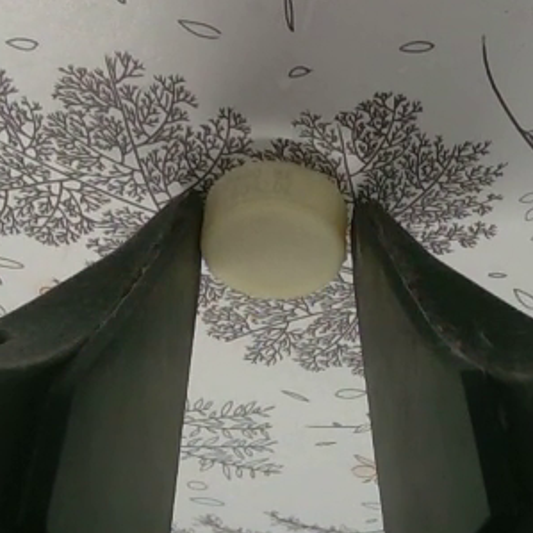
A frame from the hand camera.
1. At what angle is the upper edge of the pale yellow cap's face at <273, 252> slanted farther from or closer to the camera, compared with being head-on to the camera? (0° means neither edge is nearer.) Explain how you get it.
Normal (right, down, forward): (-0.05, 0.71, -0.70)
Result: 44° closer to the camera
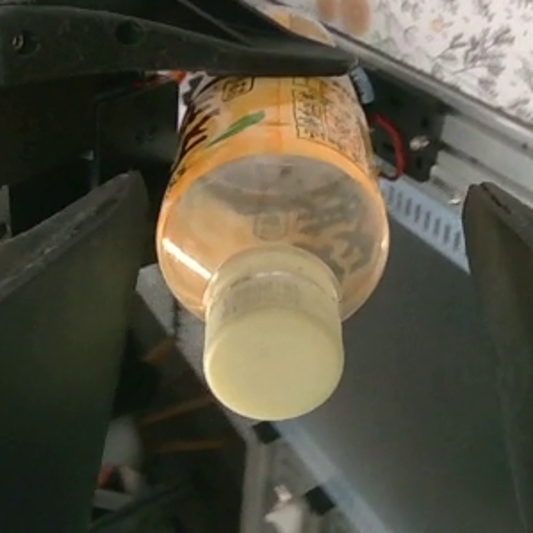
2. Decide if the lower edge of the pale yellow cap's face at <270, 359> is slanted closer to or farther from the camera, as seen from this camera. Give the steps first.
Normal (right, down, forward): (-0.01, 0.47, -0.88)
Result: farther from the camera
